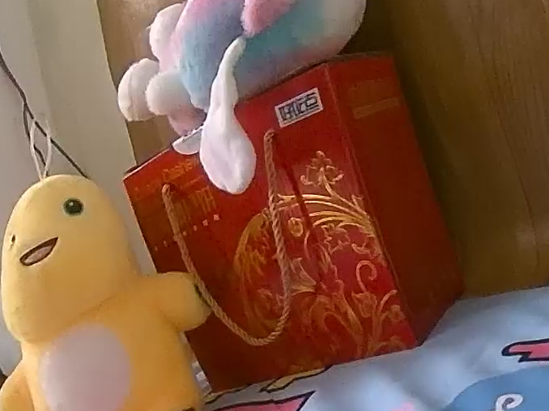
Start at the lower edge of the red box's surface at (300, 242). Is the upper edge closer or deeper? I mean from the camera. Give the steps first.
Normal (right, down, forward): [-0.52, 0.26, -0.81]
Result: closer
